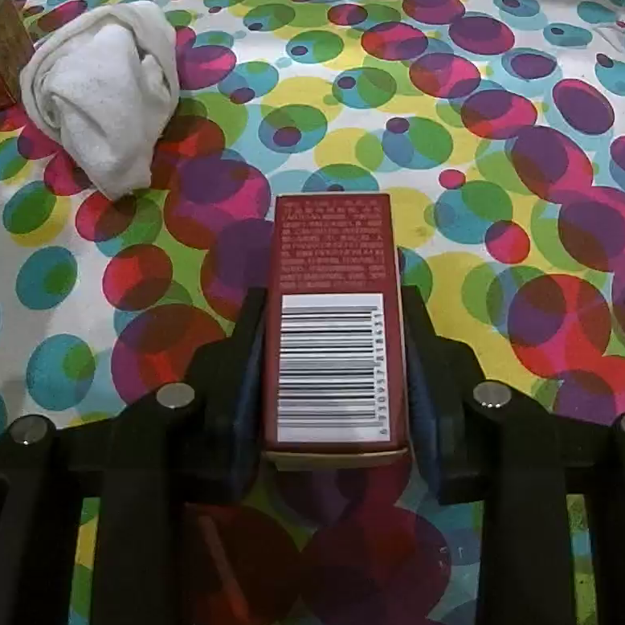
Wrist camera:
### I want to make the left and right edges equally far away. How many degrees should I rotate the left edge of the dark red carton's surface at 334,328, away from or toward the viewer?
turn it toward the viewer by 1°

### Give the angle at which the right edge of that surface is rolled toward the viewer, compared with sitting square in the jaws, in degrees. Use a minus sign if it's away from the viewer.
1

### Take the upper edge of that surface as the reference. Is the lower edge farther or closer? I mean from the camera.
closer

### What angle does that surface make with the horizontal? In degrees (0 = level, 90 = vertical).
2°

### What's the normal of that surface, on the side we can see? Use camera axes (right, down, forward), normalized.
[-0.05, -0.38, -0.92]

